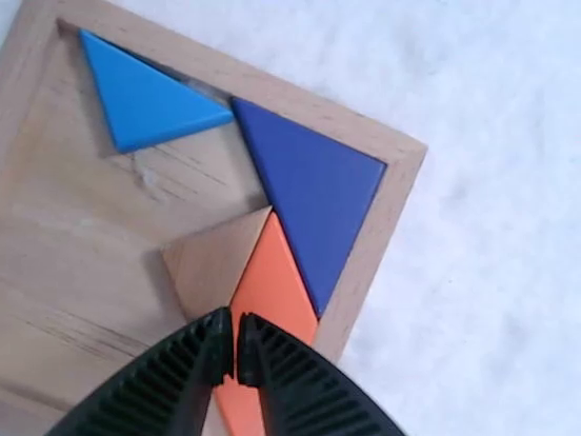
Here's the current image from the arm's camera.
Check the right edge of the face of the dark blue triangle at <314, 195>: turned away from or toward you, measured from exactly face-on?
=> away
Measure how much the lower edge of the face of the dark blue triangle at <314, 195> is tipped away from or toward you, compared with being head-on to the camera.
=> toward by 6°
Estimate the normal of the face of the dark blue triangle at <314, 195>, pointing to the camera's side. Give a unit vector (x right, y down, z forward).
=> (0.18, -0.06, -0.98)
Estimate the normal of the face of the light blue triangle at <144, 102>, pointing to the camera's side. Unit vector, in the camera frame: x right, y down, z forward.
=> (0.17, -0.06, -0.98)
